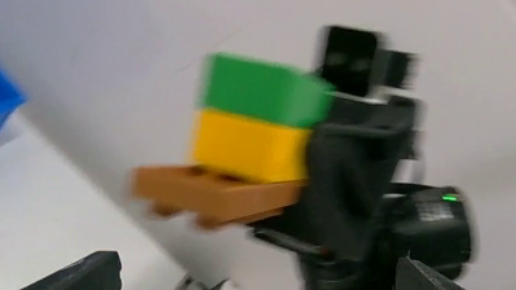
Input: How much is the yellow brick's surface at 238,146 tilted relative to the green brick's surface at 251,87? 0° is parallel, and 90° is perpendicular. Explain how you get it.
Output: Normal (right, down, forward): [-0.33, -0.08, -0.94]
Other normal: [-0.35, -0.09, -0.93]
Result: 1 degree
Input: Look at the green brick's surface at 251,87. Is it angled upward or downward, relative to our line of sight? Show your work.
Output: Normal (right, down, forward): [-0.35, -0.09, -0.93]
Result: upward
